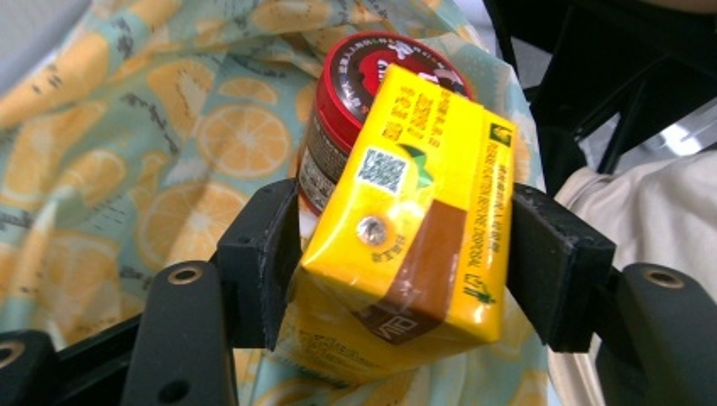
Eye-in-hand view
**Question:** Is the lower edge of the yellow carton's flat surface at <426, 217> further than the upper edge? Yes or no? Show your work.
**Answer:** Normal (right, down, forward): [0.30, -0.45, -0.84]
Result: No

